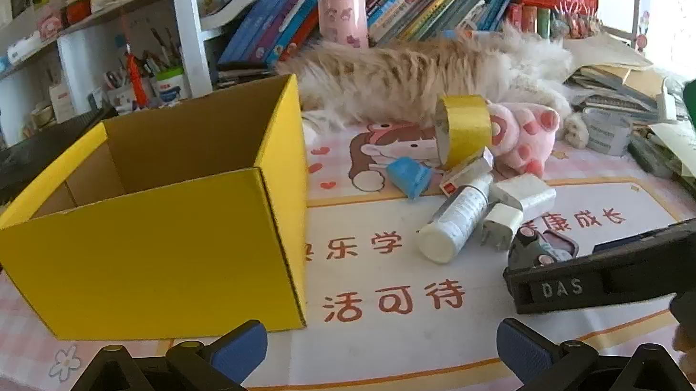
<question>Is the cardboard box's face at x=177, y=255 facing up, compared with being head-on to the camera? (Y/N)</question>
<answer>N</answer>
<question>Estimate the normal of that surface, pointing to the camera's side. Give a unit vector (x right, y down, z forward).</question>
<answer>(0.08, 0.54, -0.84)</answer>
